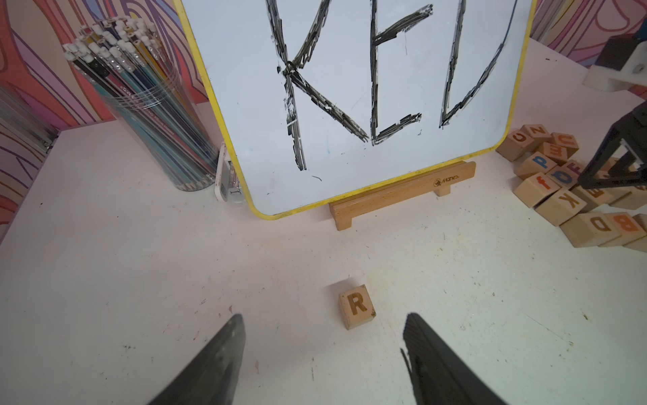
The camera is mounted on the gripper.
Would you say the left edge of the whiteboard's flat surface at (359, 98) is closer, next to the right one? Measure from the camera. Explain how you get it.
Normal (right, down, forward): [0.28, 0.45, -0.85]
Result: yes
